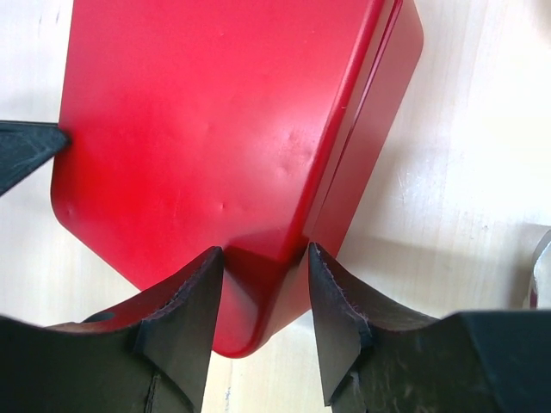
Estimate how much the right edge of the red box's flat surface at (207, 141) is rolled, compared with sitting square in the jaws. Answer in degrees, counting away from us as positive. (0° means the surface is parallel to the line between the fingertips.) -30
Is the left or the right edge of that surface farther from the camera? left
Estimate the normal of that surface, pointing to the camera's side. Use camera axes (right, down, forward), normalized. x=-0.52, y=0.06, z=-0.86
